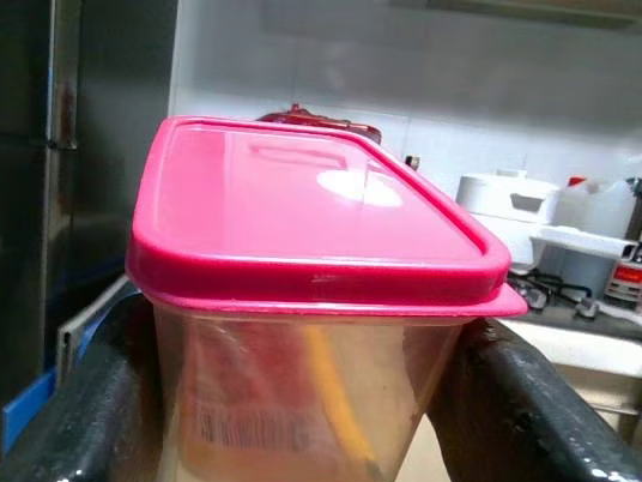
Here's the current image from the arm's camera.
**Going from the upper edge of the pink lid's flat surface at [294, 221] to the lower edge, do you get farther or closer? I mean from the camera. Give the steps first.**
Normal (right, down, forward): [0.15, -0.92, -0.36]
Result: Closer.

